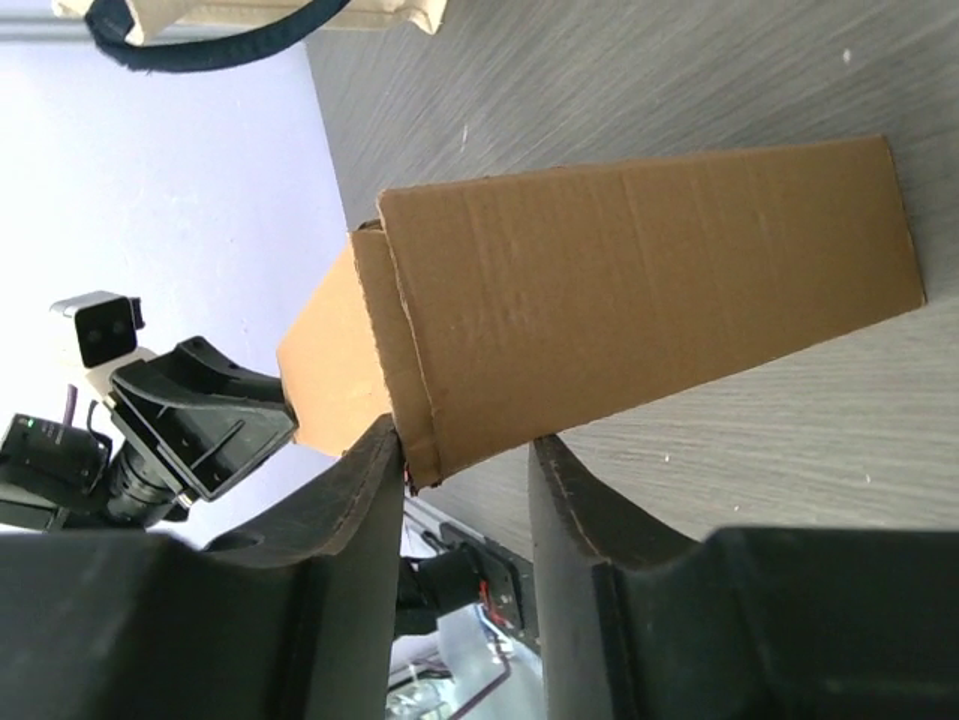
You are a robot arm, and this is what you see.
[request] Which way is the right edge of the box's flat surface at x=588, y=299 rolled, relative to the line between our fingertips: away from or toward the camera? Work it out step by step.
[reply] Normal (right, down, forward): (0.38, -0.02, -0.93)
Line between the fingertips: (1.00, 0.01, 0.00)
Result: Away.
